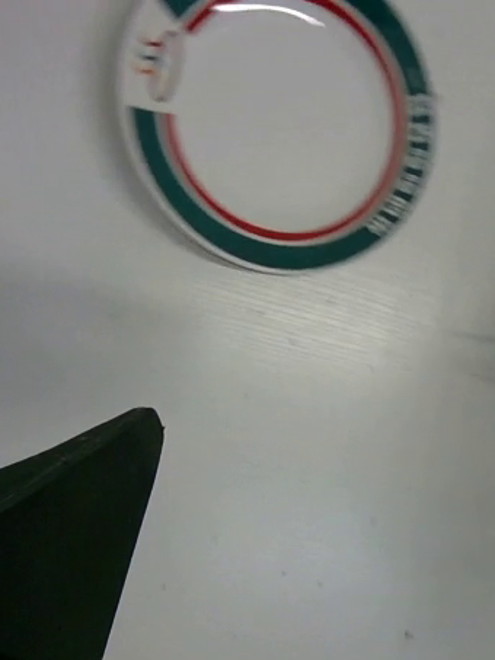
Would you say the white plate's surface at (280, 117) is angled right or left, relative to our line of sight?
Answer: Right
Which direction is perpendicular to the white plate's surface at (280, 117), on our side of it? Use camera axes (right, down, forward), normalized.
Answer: (0.21, 0.07, -0.97)
